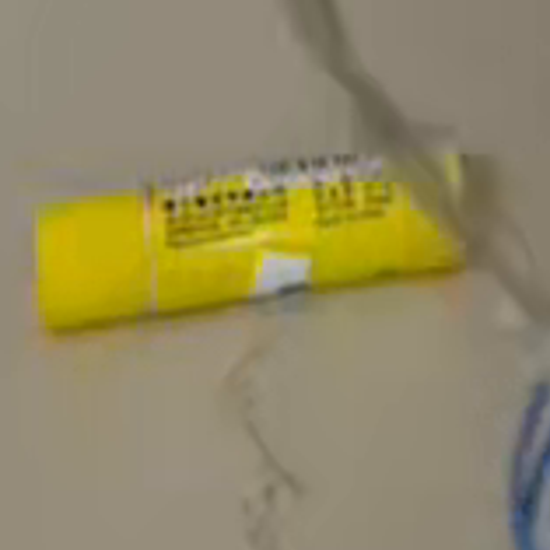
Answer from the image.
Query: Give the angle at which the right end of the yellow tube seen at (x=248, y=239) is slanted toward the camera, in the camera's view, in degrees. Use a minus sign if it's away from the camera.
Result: -5
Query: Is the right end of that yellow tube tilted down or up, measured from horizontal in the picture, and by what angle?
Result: 9 degrees up
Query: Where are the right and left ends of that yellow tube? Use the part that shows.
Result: (x=454, y=205) and (x=37, y=273)
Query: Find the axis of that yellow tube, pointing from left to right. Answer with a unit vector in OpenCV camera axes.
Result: [0.99, -0.13, 0.10]
